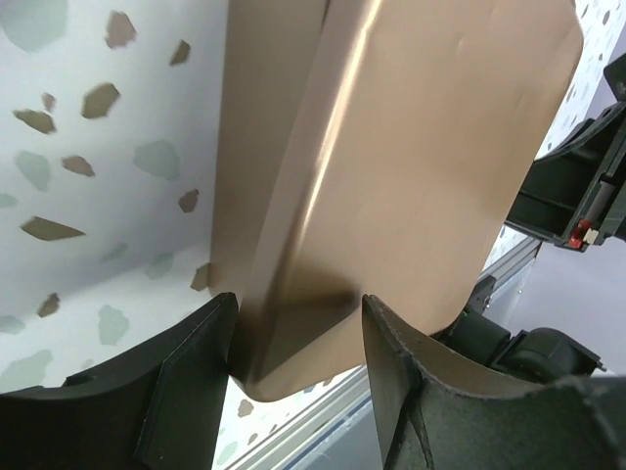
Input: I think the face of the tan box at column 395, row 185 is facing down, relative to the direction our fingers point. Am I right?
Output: No
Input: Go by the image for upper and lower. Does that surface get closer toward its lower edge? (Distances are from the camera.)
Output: No
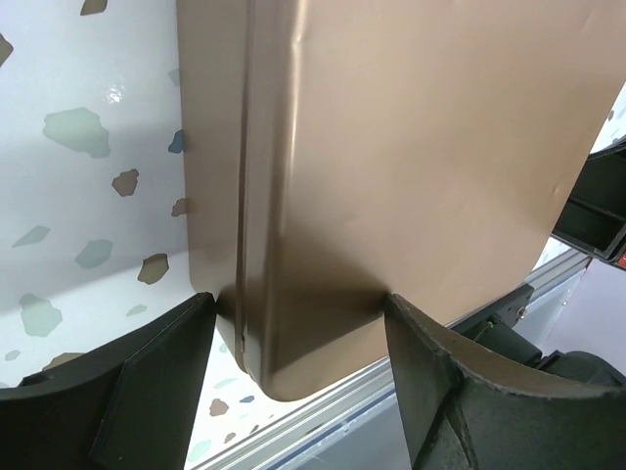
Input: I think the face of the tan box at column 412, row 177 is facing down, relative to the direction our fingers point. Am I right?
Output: No
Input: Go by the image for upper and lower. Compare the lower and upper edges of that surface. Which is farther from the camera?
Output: The lower edge
